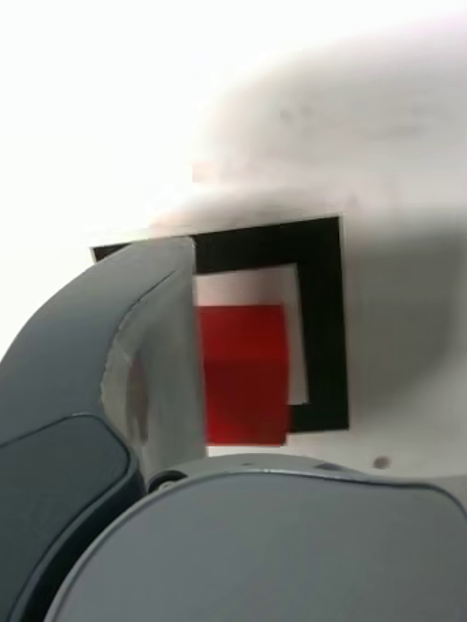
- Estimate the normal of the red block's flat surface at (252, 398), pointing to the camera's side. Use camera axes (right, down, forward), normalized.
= x=0.04, y=0.30, z=-0.95
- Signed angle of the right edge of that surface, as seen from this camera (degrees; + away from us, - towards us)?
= 4
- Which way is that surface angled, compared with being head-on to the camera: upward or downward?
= down
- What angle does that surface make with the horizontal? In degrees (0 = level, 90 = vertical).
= 14°
